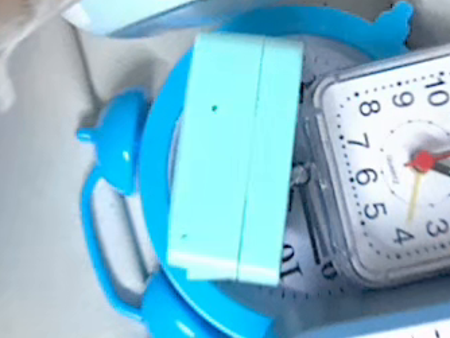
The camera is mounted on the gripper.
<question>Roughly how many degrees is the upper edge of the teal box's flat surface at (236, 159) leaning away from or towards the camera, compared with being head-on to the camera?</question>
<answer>away from the camera by 7 degrees</answer>
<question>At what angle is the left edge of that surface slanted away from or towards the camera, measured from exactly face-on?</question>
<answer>away from the camera by 2 degrees</answer>
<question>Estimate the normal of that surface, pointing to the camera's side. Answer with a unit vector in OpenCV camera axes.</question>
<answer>x=-0.04, y=-0.11, z=-0.99</answer>
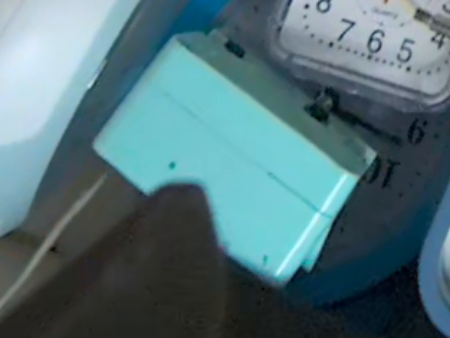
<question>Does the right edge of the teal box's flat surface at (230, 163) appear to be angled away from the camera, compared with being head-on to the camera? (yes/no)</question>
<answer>no</answer>
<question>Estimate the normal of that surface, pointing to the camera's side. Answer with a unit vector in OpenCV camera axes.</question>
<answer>x=-0.32, y=0.12, z=-0.94</answer>
